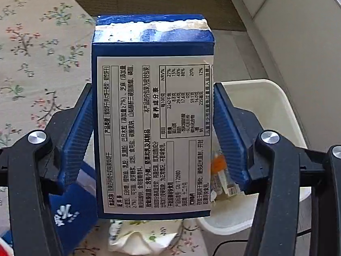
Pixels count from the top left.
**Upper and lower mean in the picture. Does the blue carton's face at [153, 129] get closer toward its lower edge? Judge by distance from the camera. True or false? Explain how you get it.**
Normal (right, down, forward): (0.12, 0.19, -0.97)
Result: False.

